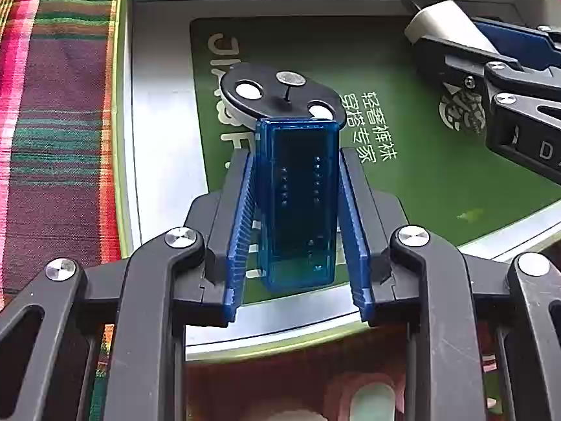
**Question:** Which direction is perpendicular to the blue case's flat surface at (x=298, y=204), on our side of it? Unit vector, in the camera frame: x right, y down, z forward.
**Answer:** [0.21, 0.26, -0.94]

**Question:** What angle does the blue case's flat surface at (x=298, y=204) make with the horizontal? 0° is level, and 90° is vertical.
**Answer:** 29 degrees

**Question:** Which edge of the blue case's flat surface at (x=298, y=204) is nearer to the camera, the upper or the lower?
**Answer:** The upper edge

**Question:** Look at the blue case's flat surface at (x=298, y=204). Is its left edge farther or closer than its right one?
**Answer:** Closer

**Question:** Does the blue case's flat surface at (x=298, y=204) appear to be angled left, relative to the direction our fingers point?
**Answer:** No

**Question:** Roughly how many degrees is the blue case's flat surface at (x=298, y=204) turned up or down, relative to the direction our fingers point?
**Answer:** 22 degrees up

